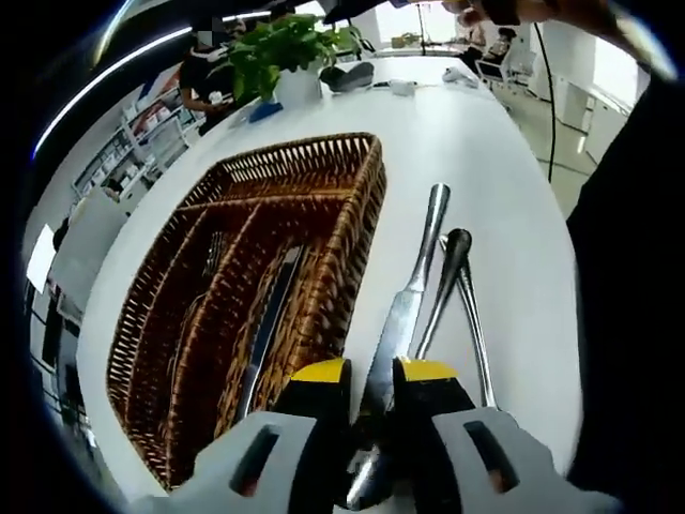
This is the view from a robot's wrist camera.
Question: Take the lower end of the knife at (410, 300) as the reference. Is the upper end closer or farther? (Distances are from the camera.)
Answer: farther

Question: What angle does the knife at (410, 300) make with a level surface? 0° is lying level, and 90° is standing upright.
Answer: 1°

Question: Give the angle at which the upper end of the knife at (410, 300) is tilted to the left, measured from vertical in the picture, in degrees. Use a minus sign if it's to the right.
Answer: -19

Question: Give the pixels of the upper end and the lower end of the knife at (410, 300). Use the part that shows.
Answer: (443, 184) and (366, 412)

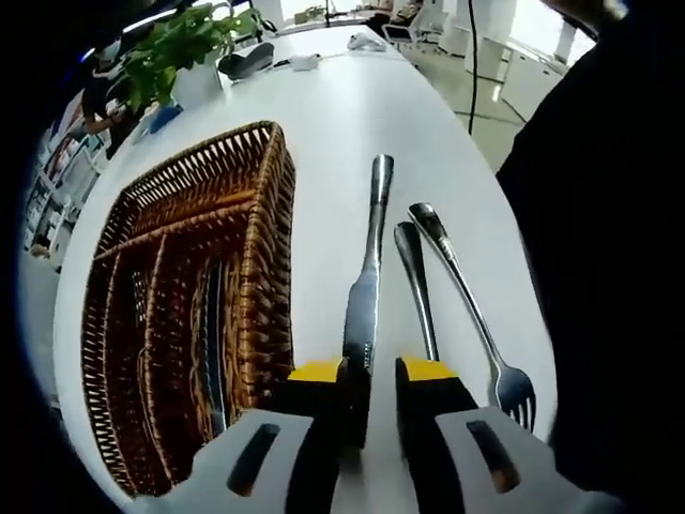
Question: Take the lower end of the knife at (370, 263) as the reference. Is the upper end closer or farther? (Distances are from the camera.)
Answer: farther

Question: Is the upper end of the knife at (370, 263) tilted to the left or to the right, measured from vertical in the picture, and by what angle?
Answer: 8° right

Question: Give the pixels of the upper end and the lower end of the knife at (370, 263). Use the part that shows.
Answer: (384, 155) and (354, 371)

